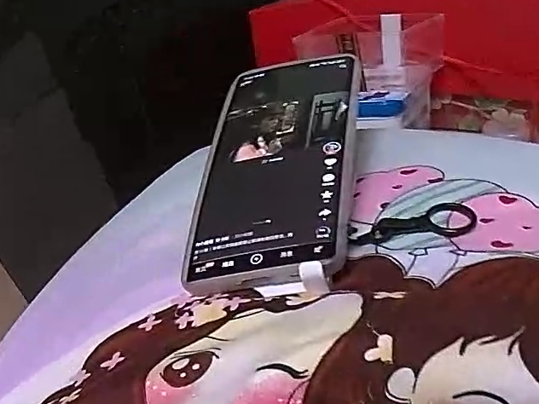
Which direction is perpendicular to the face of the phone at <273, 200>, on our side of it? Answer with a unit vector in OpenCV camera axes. x=-0.33, y=-0.61, z=-0.72
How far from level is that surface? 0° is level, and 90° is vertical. 19 degrees
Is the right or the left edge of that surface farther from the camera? left
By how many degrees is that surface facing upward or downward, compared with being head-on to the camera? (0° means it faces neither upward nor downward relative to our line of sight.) up by 40 degrees
